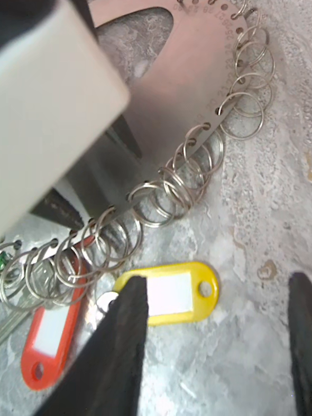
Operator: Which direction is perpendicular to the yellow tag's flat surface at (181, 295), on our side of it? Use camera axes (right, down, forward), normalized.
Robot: x=-0.29, y=-0.09, z=-0.95
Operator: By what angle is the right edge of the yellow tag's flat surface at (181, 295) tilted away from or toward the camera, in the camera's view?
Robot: 13° toward the camera.
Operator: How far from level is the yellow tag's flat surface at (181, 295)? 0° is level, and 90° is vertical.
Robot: 1°.
